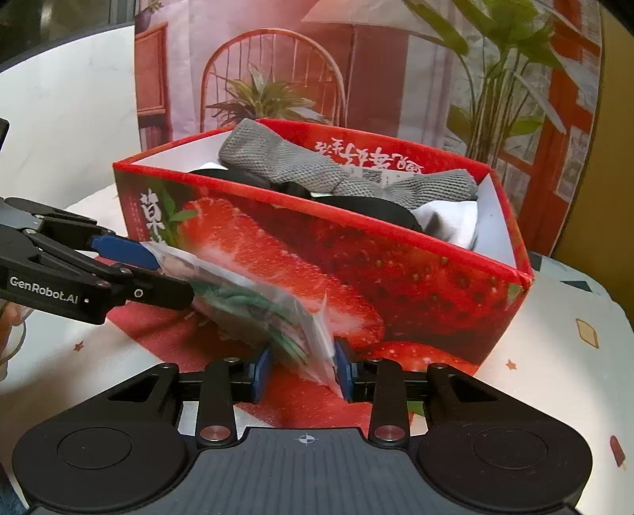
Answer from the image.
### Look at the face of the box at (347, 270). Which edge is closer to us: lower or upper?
upper

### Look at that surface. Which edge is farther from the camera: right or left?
left

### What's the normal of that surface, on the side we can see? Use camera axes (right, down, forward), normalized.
[-0.45, 0.48, -0.76]

